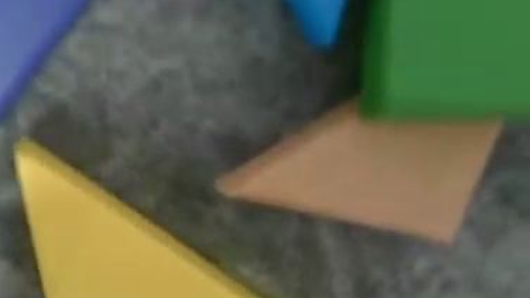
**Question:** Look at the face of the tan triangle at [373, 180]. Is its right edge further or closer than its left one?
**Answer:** further

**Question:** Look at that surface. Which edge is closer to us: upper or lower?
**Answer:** upper

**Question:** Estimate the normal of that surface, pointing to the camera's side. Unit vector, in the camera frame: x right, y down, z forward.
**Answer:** (0.21, 0.26, -0.94)

